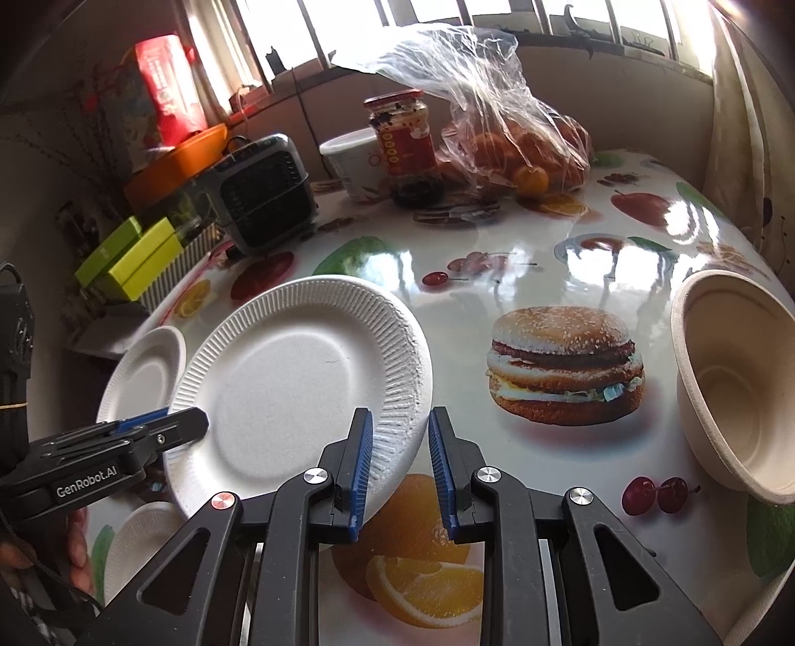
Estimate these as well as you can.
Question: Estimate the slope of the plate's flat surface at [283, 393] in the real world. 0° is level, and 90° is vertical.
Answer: 6°

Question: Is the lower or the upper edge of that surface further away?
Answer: The upper edge

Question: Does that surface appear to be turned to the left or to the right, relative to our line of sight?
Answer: To the left

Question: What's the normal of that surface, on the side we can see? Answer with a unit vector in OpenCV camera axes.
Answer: (-0.25, -0.61, -0.75)

